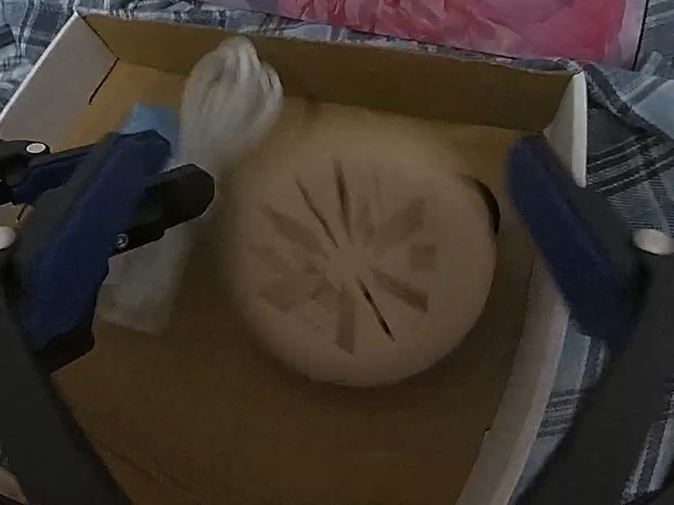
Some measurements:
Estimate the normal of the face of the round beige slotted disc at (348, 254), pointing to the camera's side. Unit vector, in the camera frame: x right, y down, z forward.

(-0.28, -0.10, -0.95)

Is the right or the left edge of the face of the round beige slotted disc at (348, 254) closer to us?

right

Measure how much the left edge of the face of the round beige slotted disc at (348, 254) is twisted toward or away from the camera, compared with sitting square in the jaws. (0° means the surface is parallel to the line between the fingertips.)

away by 18 degrees

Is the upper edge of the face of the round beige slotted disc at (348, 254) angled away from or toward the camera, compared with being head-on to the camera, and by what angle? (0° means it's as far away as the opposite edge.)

away by 6 degrees

